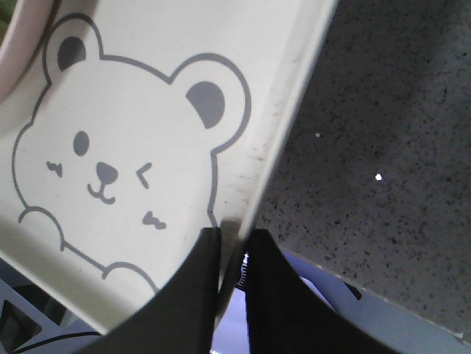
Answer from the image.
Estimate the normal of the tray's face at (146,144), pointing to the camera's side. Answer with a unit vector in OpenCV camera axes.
x=-0.38, y=0.06, z=-0.93
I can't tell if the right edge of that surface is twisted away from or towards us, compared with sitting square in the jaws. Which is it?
towards
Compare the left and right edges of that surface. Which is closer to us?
right
